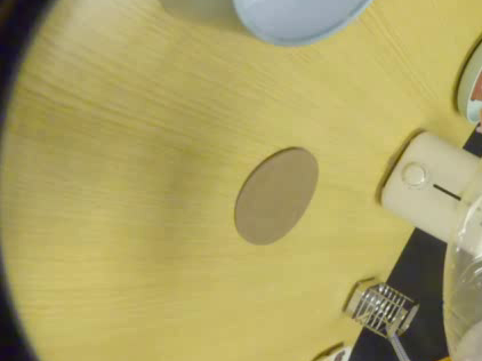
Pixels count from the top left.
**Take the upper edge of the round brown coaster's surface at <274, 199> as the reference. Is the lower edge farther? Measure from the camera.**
Yes.

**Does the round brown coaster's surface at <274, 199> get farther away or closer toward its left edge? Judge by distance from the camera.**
Closer.

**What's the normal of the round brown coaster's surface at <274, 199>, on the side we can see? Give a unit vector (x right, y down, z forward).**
(0.58, 0.41, -0.70)

